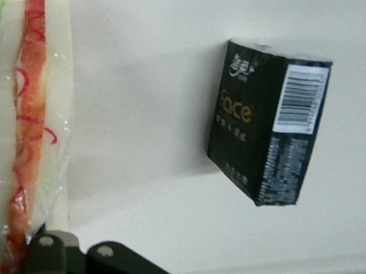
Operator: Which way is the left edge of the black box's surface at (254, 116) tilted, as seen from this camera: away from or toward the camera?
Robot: Away.
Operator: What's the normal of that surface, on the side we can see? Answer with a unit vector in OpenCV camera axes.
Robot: (-0.88, -0.02, -0.47)
